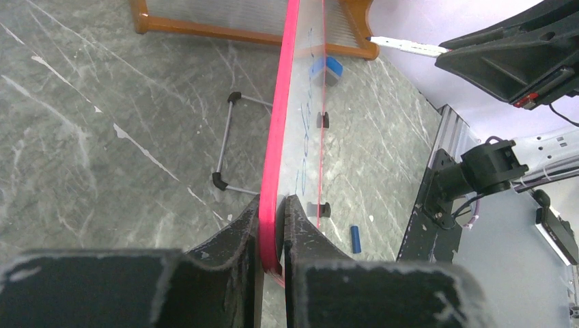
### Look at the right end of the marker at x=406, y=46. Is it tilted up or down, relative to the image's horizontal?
Down

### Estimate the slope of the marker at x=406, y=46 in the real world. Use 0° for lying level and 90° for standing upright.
27 degrees

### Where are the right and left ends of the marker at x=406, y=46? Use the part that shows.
x=449, y=54 and x=366, y=38

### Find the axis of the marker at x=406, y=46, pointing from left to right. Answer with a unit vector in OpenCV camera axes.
(0.97, 0.22, -0.07)

